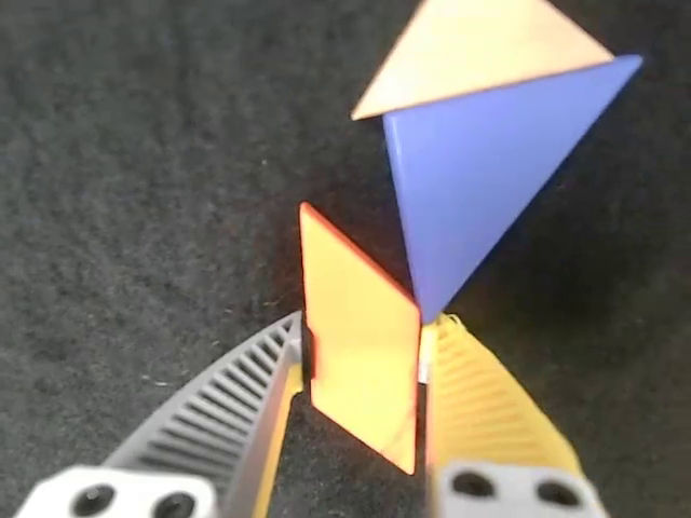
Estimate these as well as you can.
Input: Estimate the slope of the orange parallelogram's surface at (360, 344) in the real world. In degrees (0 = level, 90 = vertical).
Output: 3°
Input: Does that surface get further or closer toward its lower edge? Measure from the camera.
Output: further
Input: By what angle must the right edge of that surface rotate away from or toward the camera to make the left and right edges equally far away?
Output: turn it 2° away from the camera
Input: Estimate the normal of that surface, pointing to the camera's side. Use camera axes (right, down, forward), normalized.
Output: [-0.05, 0.39, -0.92]
